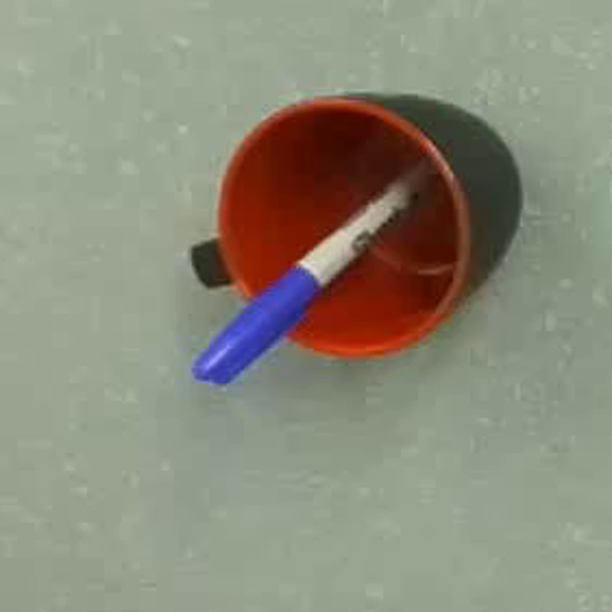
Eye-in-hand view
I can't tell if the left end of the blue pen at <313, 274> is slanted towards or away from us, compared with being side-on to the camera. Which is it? Towards.
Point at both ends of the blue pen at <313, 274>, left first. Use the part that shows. <200, 380> and <421, 173>
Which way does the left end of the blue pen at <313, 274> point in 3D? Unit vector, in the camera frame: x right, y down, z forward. [-0.65, 0.66, -0.37]
